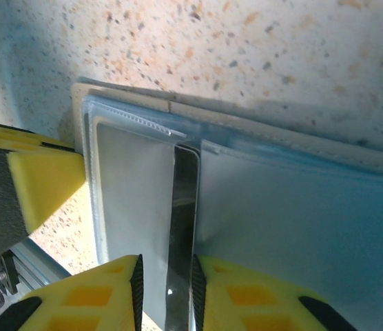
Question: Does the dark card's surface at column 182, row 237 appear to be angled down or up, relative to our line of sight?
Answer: down

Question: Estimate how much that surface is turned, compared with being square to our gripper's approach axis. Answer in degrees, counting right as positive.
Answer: -40

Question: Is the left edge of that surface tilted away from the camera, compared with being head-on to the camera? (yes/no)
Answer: yes

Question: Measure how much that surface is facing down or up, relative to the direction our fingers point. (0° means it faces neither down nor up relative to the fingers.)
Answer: up by 6 degrees

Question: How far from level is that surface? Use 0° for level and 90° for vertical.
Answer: 2 degrees

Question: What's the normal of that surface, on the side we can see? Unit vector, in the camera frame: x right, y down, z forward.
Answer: (-0.56, 0.27, -0.78)

